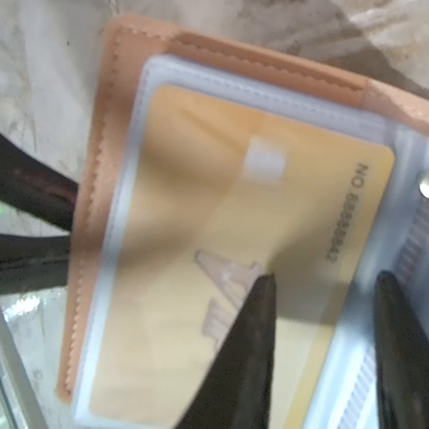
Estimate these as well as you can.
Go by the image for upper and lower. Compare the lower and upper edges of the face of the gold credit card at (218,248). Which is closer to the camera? upper
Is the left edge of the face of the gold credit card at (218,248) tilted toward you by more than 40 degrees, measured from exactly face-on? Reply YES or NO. NO
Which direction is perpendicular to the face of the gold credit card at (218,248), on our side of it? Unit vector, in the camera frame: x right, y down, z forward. (-0.25, 0.51, -0.82)
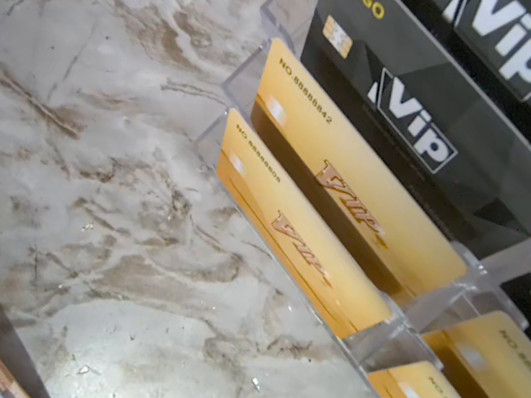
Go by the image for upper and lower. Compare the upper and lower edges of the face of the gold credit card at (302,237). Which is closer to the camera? upper
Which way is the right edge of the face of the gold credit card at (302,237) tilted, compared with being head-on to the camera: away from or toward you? toward
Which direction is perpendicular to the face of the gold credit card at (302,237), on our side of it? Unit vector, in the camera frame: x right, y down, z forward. (-0.76, 0.53, -0.38)
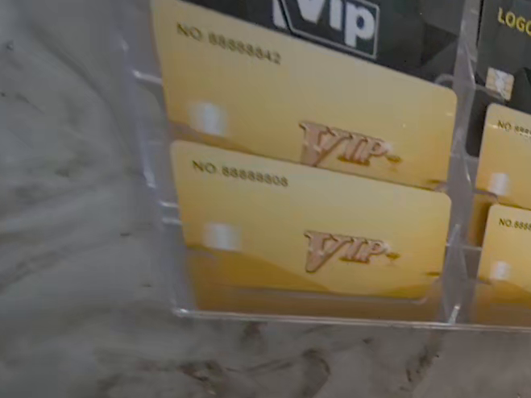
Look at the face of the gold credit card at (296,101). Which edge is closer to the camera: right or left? left
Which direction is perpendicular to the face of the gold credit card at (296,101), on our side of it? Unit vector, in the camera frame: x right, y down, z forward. (0.17, 0.39, -0.91)
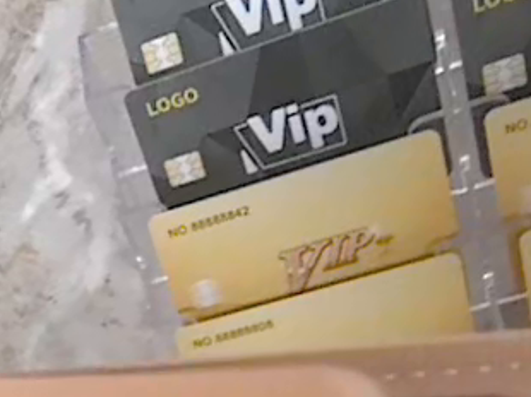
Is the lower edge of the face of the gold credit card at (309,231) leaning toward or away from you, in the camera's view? away
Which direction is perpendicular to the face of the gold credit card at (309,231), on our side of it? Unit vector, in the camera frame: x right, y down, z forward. (-0.01, 0.37, -0.93)
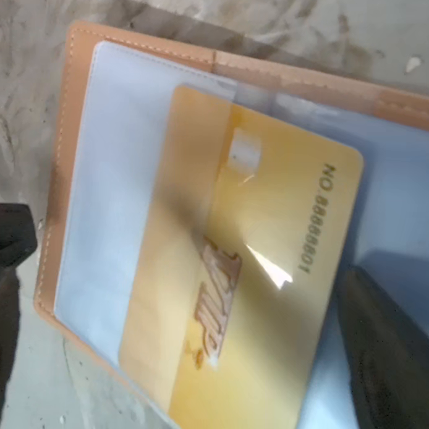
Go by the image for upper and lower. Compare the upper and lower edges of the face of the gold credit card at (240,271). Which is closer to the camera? upper
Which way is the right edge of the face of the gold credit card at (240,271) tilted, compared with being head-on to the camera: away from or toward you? toward
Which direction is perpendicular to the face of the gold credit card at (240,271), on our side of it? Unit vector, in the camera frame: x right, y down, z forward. (-0.54, 0.21, -0.81)
